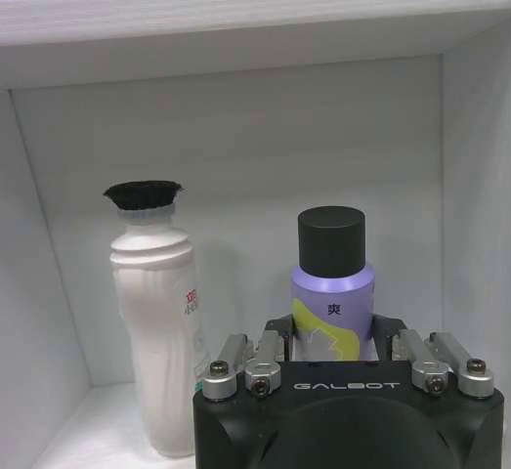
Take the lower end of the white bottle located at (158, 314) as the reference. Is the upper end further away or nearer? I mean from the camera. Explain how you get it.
Ends: upper (142, 182); lower (176, 458)
Axis, lower to upper (right, down, forward): [-0.05, -0.98, -0.20]
Result: nearer
